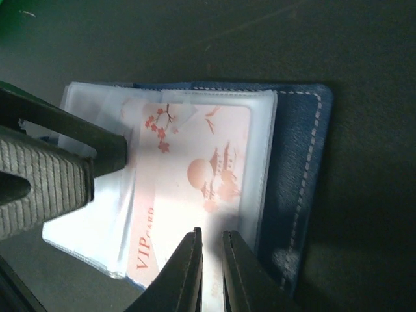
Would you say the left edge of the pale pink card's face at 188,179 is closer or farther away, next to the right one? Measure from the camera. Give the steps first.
Normal (right, down, forward): (-0.50, -0.08, -0.87)
Result: Farther away

